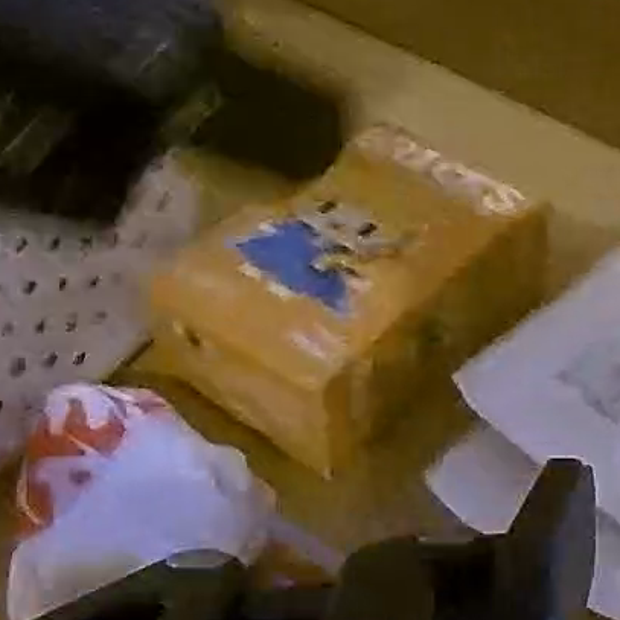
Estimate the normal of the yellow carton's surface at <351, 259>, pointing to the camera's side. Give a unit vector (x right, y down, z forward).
[-0.08, -0.73, -0.68]
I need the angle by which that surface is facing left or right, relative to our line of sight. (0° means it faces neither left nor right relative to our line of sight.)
4 degrees left
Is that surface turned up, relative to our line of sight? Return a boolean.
true
